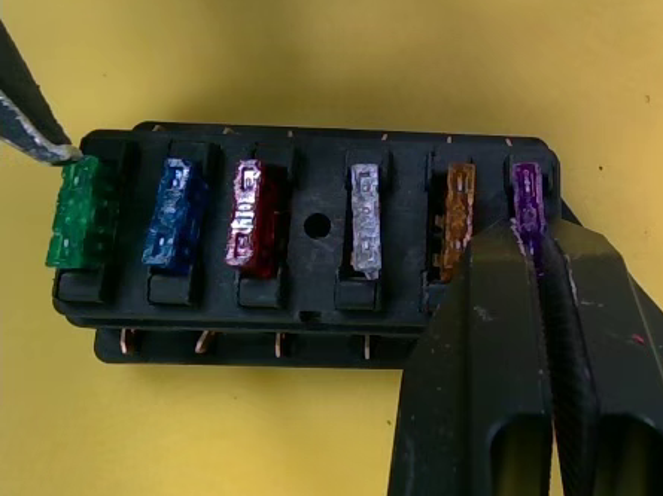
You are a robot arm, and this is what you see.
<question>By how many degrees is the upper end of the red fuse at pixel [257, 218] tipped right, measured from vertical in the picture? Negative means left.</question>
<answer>4</answer>
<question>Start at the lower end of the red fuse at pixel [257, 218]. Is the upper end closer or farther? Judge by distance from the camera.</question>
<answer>farther</answer>
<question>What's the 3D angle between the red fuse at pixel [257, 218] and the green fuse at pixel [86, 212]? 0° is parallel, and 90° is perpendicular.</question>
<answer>3°</answer>
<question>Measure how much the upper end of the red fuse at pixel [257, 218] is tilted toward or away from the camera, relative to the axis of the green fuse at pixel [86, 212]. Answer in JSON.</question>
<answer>{"direction": "away", "degrees": 3}</answer>
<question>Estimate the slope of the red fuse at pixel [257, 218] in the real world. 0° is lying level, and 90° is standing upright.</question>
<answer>2°</answer>
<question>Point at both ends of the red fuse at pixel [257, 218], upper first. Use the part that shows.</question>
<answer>[261, 160] and [253, 277]</answer>
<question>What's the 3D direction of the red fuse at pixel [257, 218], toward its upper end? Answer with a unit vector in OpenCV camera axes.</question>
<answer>x=0.02, y=-0.98, z=0.20</answer>
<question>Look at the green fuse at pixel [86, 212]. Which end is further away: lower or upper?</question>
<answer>upper</answer>
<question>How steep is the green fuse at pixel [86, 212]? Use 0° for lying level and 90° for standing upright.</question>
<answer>1°</answer>
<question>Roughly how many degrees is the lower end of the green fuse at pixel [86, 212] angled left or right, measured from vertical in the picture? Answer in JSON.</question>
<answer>{"direction": "left", "degrees": 9}</answer>
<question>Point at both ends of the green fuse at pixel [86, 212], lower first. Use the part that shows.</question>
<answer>[77, 269] and [94, 157]</answer>
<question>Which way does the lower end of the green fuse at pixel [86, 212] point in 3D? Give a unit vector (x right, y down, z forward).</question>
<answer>x=-0.04, y=0.99, z=-0.15</answer>
